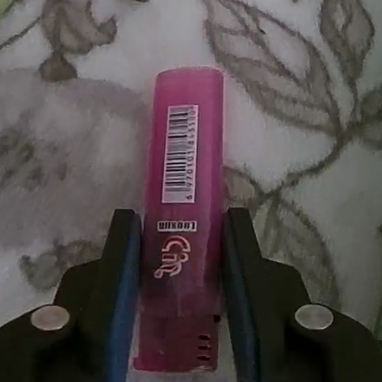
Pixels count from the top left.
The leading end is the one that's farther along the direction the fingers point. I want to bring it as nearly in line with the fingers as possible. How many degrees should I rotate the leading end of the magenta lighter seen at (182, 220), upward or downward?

Turn it down by 46 degrees.

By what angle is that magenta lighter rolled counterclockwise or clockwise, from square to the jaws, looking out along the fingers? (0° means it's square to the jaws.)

CW by 3 degrees.

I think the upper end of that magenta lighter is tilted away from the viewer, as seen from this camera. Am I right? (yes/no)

Yes.

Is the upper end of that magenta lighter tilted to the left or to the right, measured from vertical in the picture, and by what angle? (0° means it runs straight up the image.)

Right by 2 degrees.

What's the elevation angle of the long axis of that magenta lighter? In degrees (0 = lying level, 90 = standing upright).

7 degrees.

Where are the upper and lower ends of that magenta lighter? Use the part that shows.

(188, 67) and (175, 372)

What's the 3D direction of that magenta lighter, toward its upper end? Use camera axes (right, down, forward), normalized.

(0.03, -0.95, 0.30)

